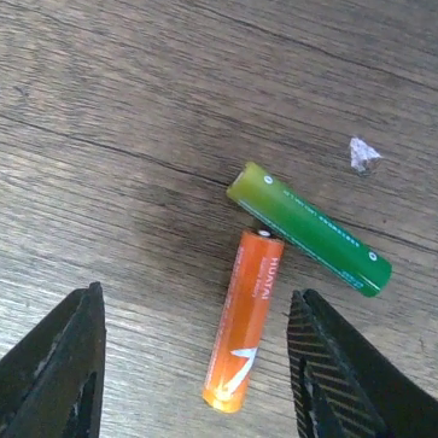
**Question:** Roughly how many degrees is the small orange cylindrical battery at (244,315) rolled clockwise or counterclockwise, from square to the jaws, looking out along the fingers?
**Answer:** clockwise by 16 degrees

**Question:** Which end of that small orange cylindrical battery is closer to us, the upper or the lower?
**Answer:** the upper end

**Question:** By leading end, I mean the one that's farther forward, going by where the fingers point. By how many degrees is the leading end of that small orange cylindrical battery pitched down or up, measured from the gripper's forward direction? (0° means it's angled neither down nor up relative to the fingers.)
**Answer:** up by 66 degrees

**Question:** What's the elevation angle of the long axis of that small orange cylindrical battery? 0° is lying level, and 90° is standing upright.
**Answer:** 1 degree

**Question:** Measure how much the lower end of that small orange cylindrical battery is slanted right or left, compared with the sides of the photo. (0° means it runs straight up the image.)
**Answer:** left by 15 degrees

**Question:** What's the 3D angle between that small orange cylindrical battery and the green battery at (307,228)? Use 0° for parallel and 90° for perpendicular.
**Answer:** 69 degrees

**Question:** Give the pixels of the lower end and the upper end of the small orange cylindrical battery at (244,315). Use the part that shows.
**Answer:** (218,409) and (267,229)

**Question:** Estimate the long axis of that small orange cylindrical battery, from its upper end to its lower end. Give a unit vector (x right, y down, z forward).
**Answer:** x=-0.26, y=0.96, z=0.15

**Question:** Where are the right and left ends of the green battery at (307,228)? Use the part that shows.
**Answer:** (386,283) and (236,177)

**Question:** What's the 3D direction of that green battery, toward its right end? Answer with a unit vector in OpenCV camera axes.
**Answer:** x=0.81, y=0.57, z=0.10

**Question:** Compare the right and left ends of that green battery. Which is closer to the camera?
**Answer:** the left end

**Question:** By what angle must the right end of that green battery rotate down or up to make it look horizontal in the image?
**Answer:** turn it up by 35 degrees

